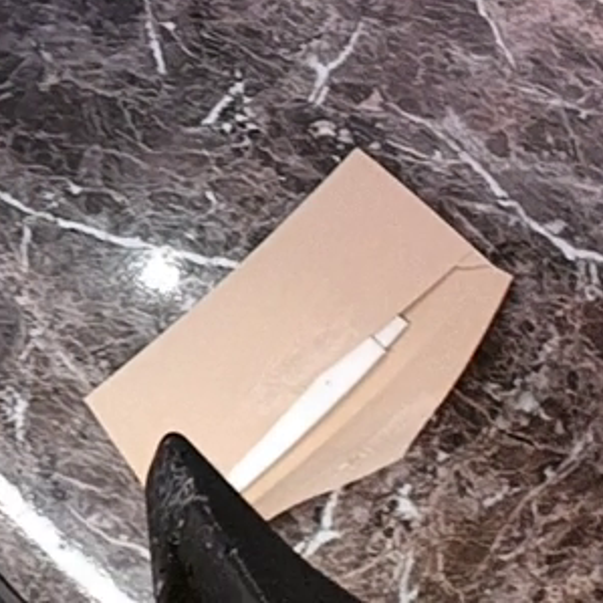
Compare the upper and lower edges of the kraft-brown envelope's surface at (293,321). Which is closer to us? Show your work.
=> Normal (right, down, forward): x=-0.09, y=-0.27, z=-0.96
Result: Lower
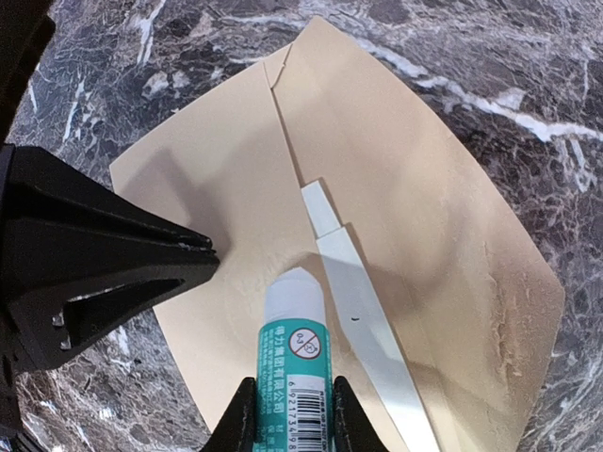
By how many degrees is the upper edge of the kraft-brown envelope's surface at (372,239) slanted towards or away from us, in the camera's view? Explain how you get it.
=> Normal (right, down, forward): x=-0.25, y=0.03, z=-0.97
Result: 4 degrees towards
